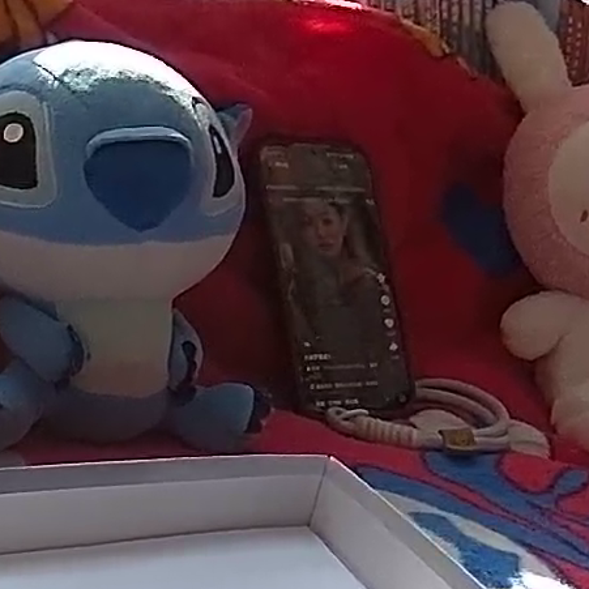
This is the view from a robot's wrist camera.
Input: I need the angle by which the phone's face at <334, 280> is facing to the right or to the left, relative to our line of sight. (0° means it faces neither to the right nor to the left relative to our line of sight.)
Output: Right by 30 degrees
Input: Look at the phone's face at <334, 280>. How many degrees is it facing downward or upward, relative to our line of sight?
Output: Up by 16 degrees
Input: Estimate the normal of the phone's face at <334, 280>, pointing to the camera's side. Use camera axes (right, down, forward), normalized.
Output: [0.45, -0.22, -0.87]
